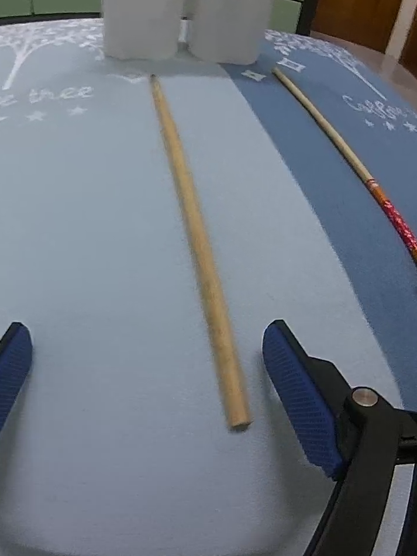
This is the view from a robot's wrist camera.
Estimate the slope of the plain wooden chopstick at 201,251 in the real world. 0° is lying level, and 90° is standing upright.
0°
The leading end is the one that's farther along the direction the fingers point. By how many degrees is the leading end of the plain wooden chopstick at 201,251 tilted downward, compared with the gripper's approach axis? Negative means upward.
-35
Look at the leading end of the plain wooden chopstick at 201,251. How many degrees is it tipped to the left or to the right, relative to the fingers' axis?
left by 8°
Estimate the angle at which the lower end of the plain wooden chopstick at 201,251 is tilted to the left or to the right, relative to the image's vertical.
right by 14°
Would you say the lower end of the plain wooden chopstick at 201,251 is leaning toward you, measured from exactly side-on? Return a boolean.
true
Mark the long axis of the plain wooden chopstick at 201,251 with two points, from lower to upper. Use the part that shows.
241,429 and 152,74
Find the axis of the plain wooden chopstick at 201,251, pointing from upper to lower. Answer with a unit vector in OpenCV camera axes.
(0.21, 0.84, -0.50)
